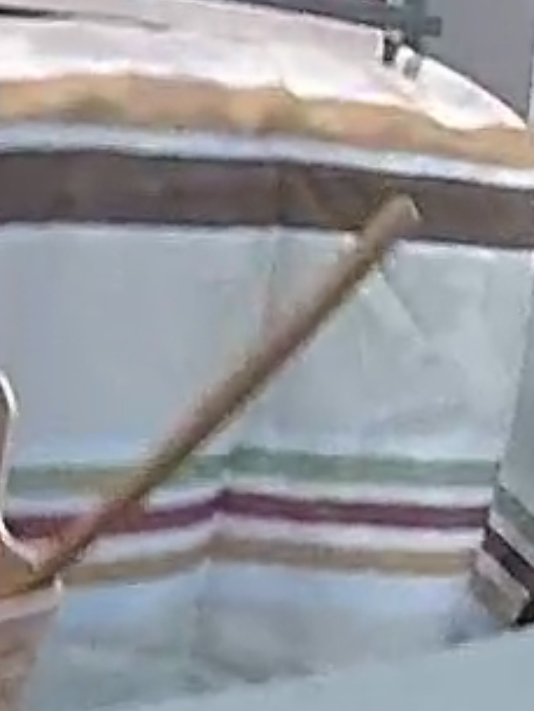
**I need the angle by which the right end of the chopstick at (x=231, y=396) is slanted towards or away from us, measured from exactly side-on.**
4° towards.

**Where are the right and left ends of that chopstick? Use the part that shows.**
(x=412, y=204) and (x=36, y=579)

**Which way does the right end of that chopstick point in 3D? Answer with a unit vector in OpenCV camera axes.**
[0.73, -0.68, -0.03]

